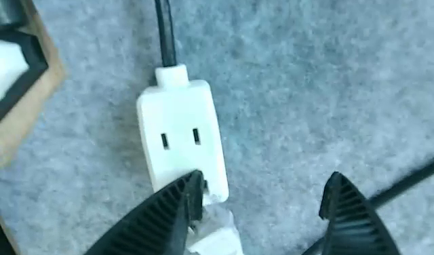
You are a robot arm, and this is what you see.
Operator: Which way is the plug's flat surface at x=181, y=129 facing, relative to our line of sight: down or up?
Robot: down
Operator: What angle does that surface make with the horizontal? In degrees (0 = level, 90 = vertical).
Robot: 1°
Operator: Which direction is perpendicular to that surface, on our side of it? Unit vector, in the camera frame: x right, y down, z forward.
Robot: x=0.02, y=0.34, z=-0.94
